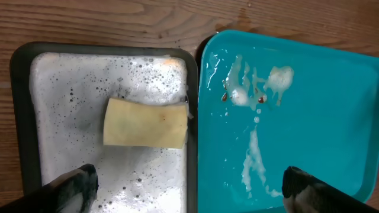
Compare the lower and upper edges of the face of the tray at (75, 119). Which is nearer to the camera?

The upper edge

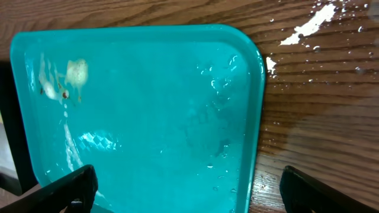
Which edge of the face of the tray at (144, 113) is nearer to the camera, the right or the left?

The right edge

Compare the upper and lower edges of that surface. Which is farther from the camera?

The lower edge

